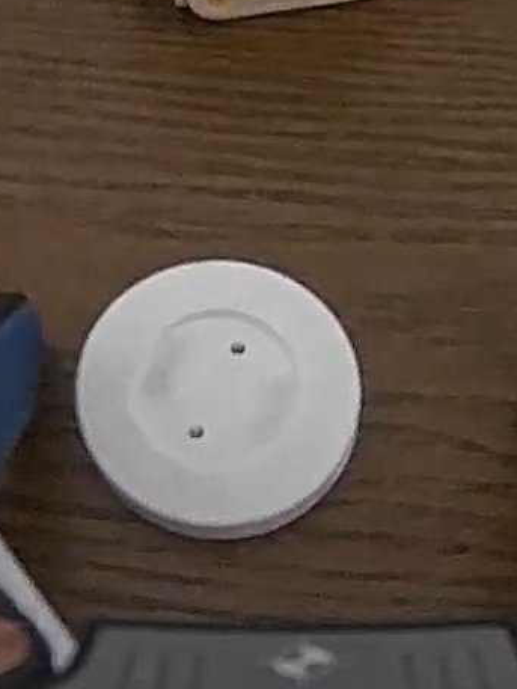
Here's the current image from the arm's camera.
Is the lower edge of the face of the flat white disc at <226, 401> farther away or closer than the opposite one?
closer
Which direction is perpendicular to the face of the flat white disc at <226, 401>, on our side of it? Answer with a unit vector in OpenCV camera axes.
[0.01, -0.35, -0.94]
